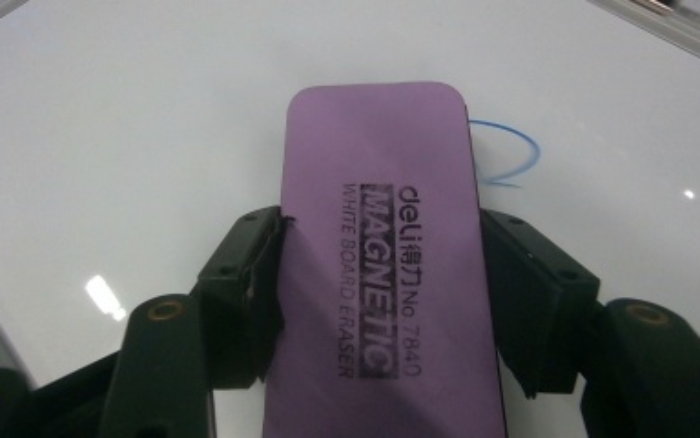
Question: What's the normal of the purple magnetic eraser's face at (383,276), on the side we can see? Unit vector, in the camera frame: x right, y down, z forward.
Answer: (-0.06, -0.32, -0.94)

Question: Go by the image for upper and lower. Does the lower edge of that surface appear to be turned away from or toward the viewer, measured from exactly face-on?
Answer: toward the viewer

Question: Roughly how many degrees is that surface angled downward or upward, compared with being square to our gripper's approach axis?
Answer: 37 deg upward

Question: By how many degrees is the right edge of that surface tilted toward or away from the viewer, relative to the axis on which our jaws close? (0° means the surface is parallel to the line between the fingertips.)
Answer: 5 deg toward the viewer

